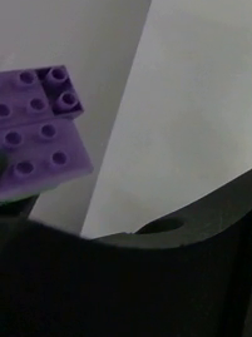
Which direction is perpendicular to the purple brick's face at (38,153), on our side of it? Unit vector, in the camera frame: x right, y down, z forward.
[0.47, -0.32, -0.82]
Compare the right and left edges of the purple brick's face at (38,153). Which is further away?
Right.
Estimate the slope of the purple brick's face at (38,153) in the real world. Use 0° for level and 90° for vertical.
88°.
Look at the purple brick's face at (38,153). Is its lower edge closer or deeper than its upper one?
Closer.
